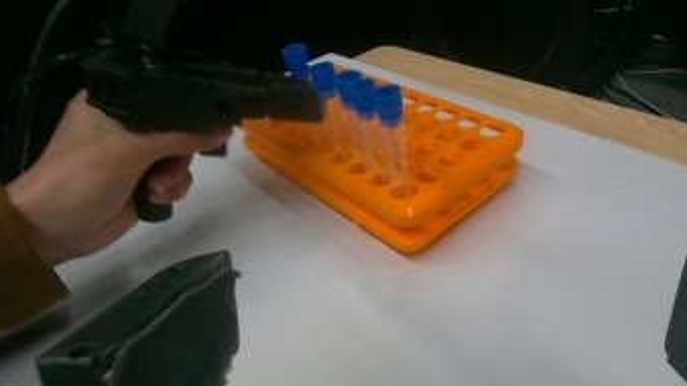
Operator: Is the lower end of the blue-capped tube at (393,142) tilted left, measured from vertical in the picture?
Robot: No
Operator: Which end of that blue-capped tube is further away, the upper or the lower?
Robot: The lower end
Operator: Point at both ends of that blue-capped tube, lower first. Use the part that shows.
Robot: (403,196) and (383,84)
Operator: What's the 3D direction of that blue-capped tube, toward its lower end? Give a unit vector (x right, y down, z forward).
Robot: x=0.23, y=0.72, z=0.65
